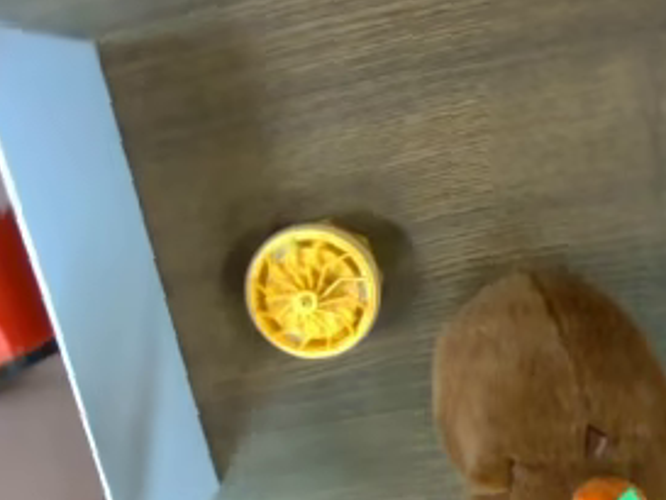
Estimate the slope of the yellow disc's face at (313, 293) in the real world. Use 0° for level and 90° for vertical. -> 1 deg
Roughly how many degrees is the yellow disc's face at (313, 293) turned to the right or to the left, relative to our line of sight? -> 10 deg to the left
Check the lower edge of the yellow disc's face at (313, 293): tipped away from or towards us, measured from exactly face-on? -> away from us
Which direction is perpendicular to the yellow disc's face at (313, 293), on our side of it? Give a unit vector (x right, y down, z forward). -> [-0.14, 0.14, -0.98]
